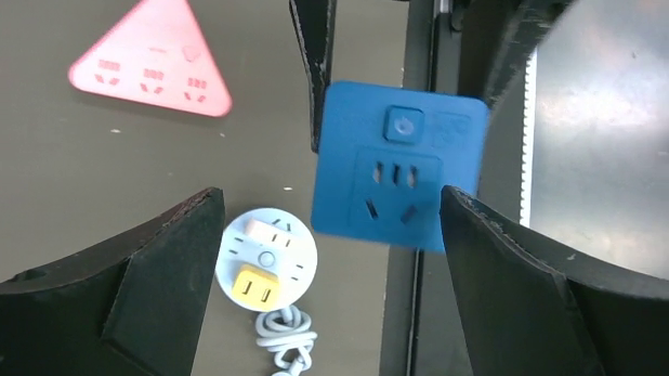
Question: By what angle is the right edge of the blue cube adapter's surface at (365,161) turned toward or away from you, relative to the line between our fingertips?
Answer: 3 degrees toward

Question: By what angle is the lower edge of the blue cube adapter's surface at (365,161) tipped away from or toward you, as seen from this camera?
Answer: 6 degrees away

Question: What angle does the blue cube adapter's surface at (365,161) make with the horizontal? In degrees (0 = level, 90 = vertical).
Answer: 16 degrees

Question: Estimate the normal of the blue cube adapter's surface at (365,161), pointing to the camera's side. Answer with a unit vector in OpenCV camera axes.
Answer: (-0.05, 0.17, -0.98)

